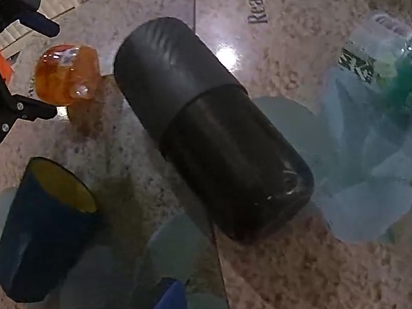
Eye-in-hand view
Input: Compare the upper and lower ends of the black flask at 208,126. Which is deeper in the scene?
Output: upper
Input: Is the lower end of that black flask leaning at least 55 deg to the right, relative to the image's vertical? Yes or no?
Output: no
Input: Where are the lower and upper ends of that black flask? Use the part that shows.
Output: 284,224 and 138,27
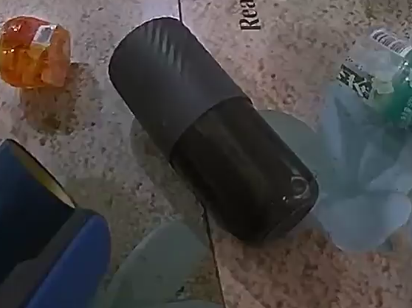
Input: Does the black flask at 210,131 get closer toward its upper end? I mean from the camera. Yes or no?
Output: no
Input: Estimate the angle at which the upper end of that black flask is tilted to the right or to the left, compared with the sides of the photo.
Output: 38 deg left
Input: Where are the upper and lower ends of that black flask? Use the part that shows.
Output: 134,29 and 290,230
